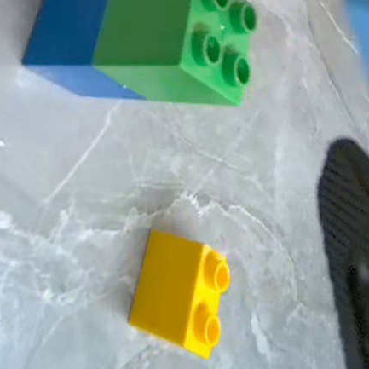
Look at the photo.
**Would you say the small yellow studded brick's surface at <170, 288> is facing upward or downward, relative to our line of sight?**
Upward

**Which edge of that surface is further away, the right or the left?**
The left edge

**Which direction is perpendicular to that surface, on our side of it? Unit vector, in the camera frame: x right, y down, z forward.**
x=-0.57, y=-0.32, z=-0.75

